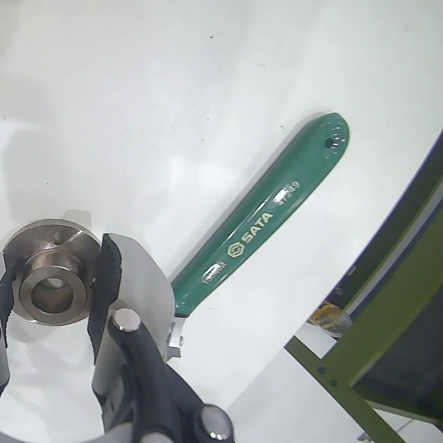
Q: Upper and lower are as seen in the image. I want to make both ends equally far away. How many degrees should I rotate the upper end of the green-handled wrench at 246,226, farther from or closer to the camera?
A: Turn it closer to the camera by 5 deg
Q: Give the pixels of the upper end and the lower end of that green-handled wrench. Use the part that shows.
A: 342,116 and 168,309
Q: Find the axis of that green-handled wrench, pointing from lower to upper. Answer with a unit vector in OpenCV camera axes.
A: x=0.62, y=-0.78, z=0.05
